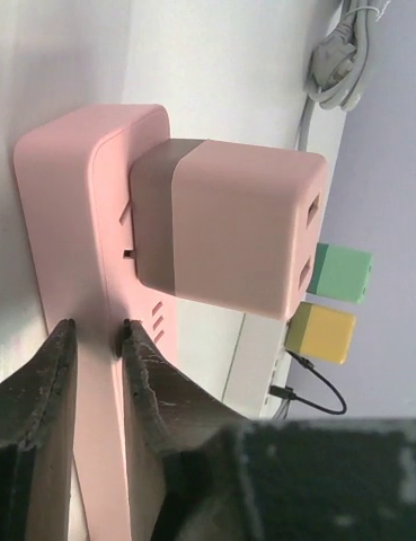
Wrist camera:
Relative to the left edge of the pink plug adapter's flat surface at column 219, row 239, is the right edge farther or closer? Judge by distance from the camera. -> Closer
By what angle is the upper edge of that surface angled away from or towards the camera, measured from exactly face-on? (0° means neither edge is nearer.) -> 26 deg towards
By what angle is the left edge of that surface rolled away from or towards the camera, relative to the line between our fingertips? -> 28 deg away
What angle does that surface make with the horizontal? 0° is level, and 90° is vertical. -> 85 deg
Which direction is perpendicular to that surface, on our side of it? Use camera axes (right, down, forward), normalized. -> (-0.31, 0.47, -0.83)
